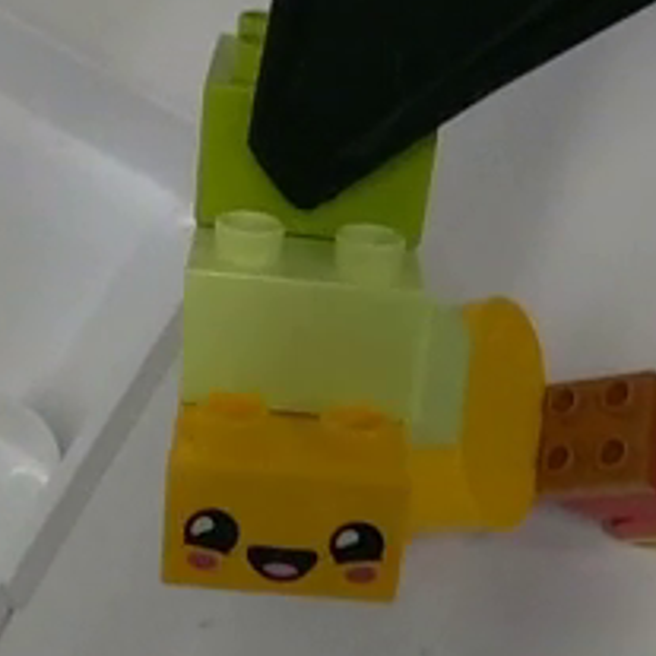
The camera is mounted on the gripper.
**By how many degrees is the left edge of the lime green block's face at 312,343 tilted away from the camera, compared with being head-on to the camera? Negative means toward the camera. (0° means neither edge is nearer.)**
-1

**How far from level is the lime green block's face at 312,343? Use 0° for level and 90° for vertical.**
33 degrees

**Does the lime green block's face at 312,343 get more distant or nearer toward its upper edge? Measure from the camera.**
Nearer

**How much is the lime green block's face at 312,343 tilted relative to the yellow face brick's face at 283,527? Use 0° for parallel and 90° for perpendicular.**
8 degrees

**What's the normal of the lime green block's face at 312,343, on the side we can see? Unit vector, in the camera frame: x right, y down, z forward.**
x=0.02, y=0.16, z=-0.99

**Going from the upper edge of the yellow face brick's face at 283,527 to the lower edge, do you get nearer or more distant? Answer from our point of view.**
More distant

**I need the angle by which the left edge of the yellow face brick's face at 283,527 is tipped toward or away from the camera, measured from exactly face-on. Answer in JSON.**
{"direction": "away", "degrees": 3}

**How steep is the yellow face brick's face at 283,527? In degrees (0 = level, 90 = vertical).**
41 degrees

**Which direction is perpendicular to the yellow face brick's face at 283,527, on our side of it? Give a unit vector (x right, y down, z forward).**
x=-0.02, y=0.30, z=-0.96

